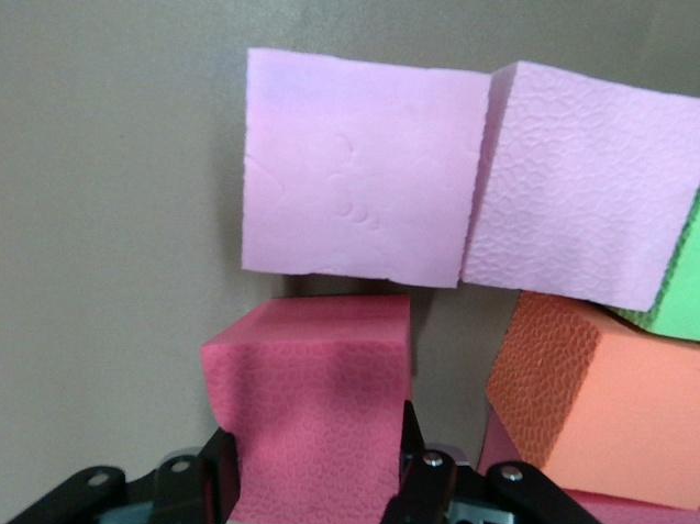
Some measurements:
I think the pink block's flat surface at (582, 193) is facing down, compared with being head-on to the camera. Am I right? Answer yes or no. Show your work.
Normal (right, down, forward): [0.03, 0.27, -0.96]
Result: Yes
